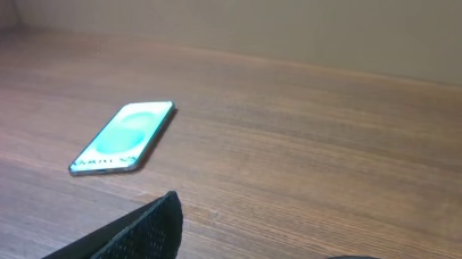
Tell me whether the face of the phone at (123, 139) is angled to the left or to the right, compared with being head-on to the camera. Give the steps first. Normal (right, down, forward): x=-0.15, y=-0.84, z=-0.53
Result: to the left
